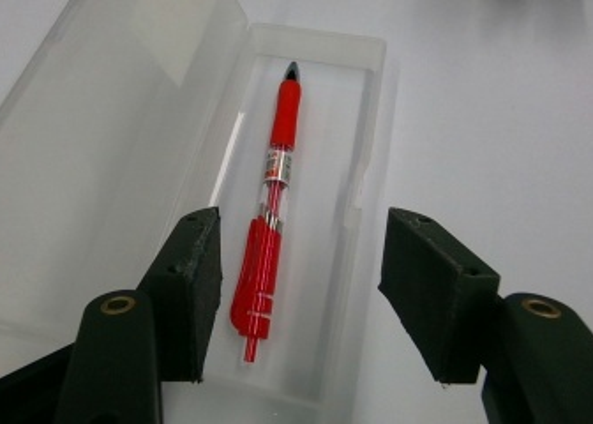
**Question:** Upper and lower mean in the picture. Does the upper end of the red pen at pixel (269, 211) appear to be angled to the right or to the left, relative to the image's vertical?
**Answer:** Right.

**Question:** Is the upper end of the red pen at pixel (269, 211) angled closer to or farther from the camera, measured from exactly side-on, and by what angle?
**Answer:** Farther by 28°.

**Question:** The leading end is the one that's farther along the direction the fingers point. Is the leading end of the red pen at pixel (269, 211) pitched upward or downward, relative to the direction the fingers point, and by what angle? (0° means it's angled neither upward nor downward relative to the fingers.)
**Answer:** Up by 49°.

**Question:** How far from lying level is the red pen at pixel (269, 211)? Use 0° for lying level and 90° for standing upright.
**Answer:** 0°.

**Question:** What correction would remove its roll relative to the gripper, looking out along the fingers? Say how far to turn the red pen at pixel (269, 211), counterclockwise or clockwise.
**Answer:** Turn it CCW by 12°.

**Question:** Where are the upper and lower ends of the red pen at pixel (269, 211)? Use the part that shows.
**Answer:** (296, 62) and (242, 360)

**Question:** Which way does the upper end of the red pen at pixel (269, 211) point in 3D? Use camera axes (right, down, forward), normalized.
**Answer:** x=0.13, y=-0.90, z=0.41

